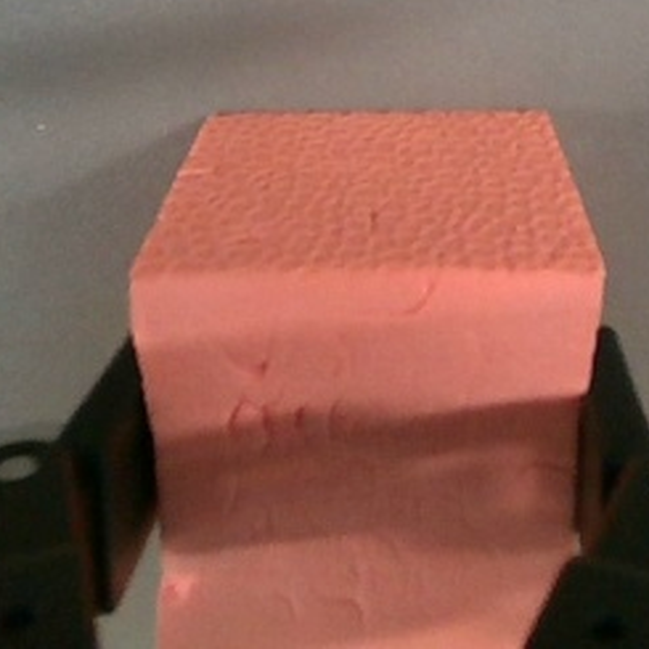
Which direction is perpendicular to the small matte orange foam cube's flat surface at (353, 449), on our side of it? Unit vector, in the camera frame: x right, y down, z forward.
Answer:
x=-0.02, y=0.52, z=-0.85
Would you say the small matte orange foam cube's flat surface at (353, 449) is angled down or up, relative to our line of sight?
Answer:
down
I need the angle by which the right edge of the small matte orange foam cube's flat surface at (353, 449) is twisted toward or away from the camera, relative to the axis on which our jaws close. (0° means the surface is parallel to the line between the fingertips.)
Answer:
away by 4 degrees
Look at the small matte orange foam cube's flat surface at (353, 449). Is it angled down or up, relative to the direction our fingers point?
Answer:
down
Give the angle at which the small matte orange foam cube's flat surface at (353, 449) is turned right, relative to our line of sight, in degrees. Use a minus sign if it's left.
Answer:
0
